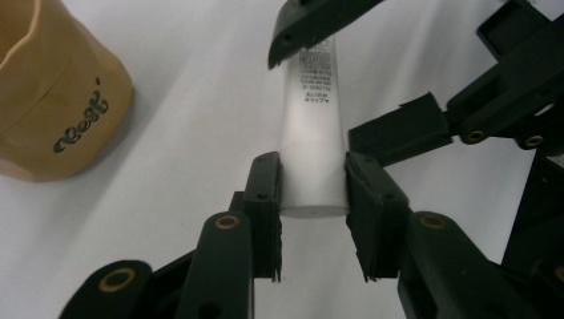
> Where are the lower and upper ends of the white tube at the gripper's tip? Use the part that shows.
(311, 217) and (310, 37)
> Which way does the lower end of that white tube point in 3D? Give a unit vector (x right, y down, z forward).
(-0.02, 0.97, -0.26)
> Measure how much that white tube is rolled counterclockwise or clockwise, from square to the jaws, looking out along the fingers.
1° clockwise
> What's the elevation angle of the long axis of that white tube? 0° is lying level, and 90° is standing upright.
4°
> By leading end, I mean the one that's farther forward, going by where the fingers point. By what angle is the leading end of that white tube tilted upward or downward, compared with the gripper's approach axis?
56° upward
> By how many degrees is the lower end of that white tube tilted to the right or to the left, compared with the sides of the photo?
0°
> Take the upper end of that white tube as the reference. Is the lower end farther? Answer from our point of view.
no
